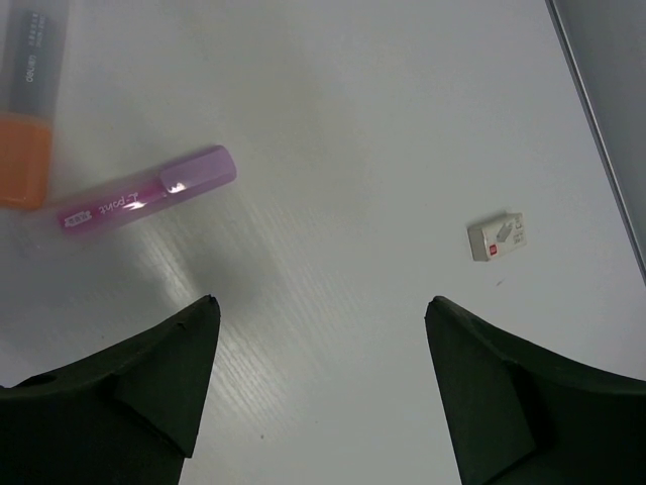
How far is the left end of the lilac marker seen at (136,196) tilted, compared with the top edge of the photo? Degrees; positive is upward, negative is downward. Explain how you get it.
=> Ends: left (21,239); right (232,159)
Result: -21
